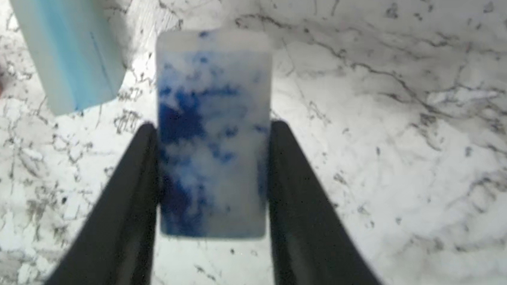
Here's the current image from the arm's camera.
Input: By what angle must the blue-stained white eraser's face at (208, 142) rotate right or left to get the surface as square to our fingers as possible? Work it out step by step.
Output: Normal (right, down, forward): (0.11, 0.54, -0.84)
Fingers: (-0.06, -0.81, 0.59)
Result: Turn it 2° left.
